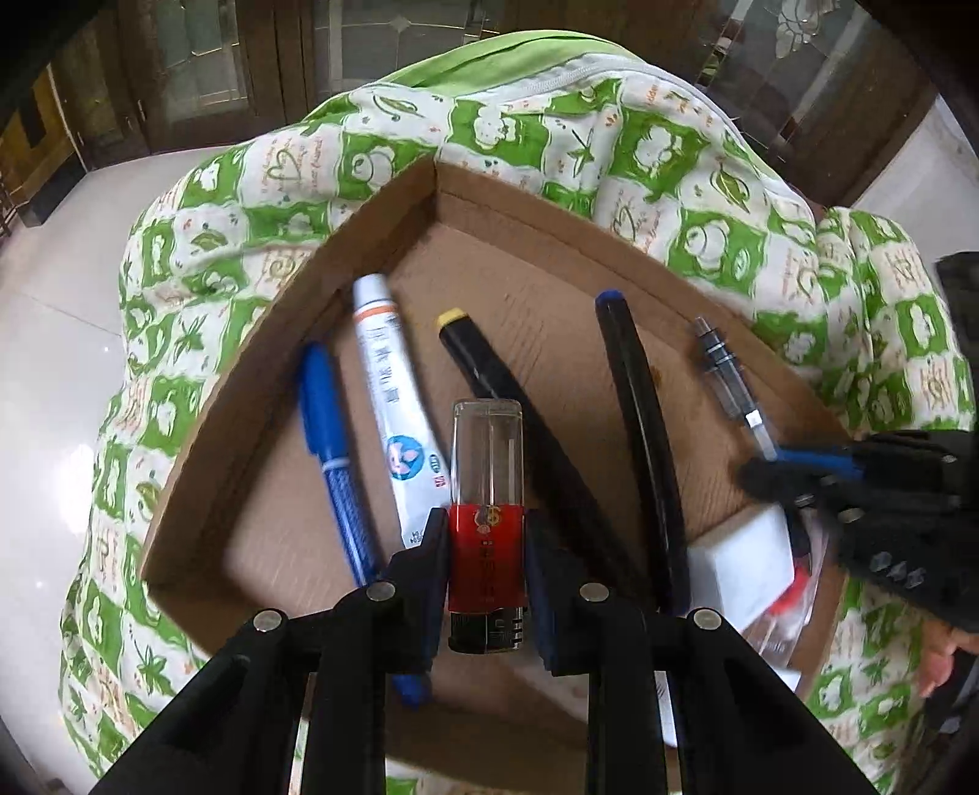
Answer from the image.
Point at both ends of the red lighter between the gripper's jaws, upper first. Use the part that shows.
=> (488, 399) and (482, 653)
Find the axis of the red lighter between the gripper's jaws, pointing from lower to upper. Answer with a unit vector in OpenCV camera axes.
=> [0.02, -0.95, 0.30]
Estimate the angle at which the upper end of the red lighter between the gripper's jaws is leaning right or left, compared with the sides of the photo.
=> Right by 1 degree.
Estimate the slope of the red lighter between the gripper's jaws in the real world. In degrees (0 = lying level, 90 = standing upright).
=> 2 degrees.
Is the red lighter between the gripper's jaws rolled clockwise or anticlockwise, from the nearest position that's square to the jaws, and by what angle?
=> Clockwise by 1 degree.
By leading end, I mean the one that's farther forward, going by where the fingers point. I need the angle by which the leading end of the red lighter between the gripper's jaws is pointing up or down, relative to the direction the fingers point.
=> Up by 61 degrees.
